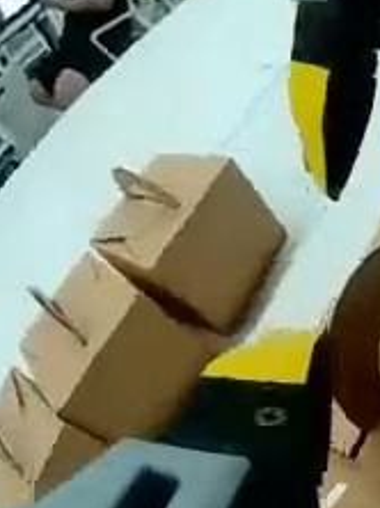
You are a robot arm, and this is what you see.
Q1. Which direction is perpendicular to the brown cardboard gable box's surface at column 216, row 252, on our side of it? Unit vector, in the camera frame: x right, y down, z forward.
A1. [0.58, 0.17, -0.80]

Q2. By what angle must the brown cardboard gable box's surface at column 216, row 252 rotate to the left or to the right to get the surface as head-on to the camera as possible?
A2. Turn it left by 39 deg.

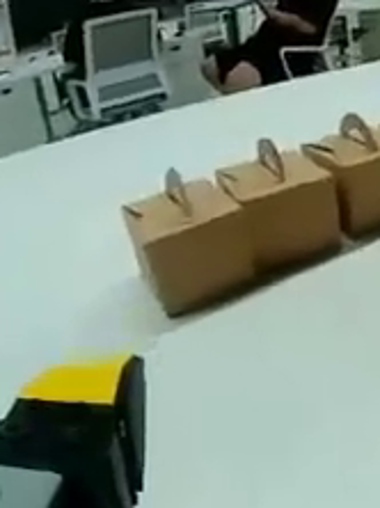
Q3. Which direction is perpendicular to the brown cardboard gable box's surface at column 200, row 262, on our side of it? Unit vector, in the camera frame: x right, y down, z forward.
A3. [0.33, 0.40, -0.85]

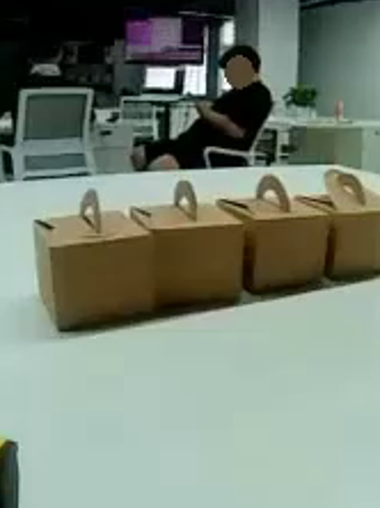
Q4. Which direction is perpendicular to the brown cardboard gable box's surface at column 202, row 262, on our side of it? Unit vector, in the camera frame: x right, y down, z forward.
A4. [0.34, 0.30, -0.89]

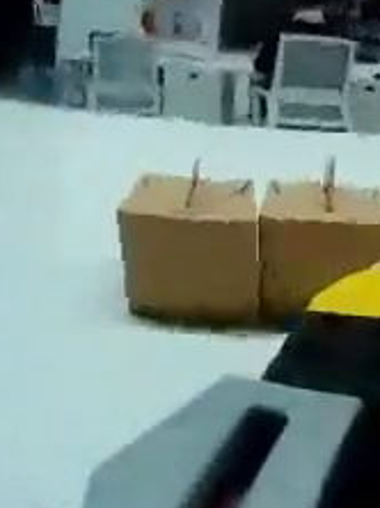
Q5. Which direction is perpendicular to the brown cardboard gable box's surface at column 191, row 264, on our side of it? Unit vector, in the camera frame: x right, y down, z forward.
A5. [-0.10, 0.42, -0.90]

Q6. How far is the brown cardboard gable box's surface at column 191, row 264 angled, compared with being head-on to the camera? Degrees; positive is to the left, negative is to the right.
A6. 6

